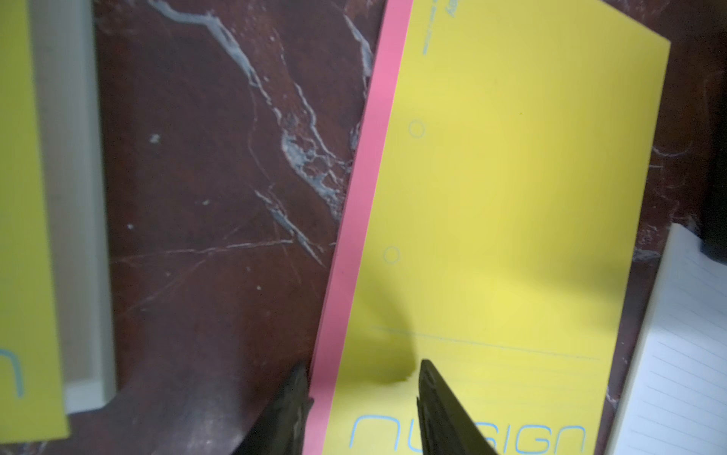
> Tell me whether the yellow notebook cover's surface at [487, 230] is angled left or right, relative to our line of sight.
right
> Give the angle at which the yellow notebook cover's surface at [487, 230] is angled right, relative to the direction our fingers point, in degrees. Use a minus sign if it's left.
15
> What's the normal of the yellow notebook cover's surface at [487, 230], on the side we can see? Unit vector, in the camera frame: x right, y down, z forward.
(0.24, 0.05, -0.97)
